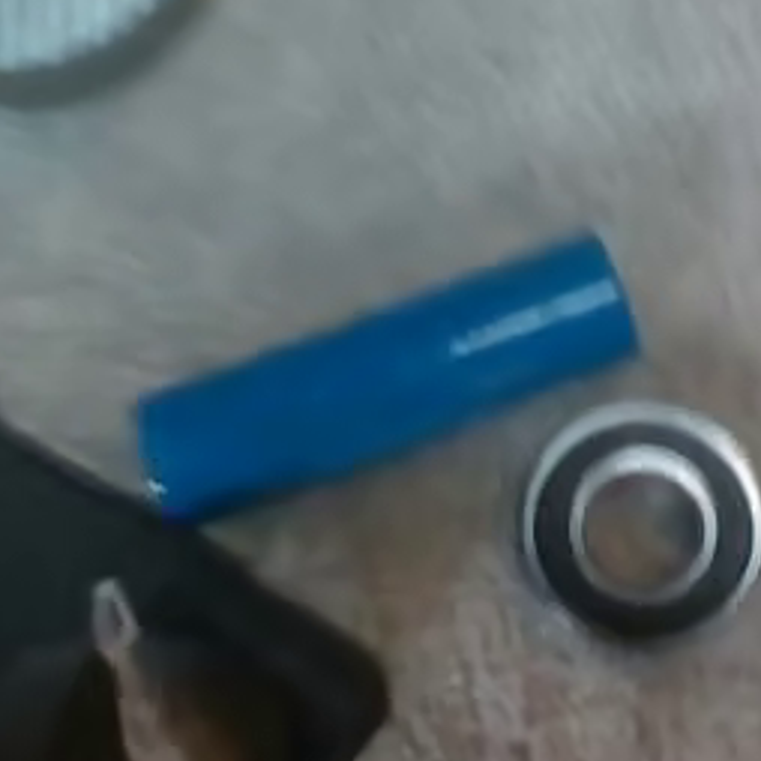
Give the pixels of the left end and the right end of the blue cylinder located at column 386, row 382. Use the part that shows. column 146, row 476 and column 623, row 290
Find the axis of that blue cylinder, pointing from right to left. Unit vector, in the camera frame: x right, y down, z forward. [-0.93, 0.36, -0.01]
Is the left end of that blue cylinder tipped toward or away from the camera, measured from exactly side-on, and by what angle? Toward by 1°
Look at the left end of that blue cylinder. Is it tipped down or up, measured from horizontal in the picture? Down
